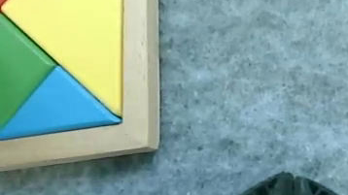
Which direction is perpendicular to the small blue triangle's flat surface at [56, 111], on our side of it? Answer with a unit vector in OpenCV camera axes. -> (-0.44, -0.21, -0.87)
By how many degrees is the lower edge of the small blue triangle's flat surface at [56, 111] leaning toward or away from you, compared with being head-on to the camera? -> 14 degrees toward
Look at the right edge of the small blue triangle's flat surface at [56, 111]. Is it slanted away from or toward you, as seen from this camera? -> toward
